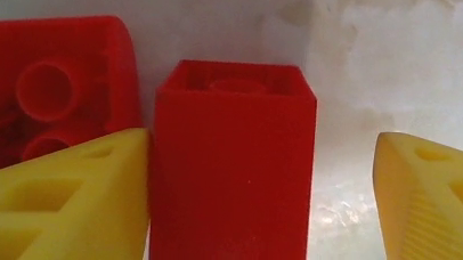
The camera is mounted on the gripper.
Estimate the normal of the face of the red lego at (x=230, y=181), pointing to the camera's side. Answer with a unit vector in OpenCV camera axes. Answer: x=-0.03, y=0.33, z=-0.94
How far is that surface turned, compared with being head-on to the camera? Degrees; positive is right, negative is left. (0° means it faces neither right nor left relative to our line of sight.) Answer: -2
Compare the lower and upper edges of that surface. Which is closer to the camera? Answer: upper
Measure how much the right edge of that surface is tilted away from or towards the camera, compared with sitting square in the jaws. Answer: 2 deg away
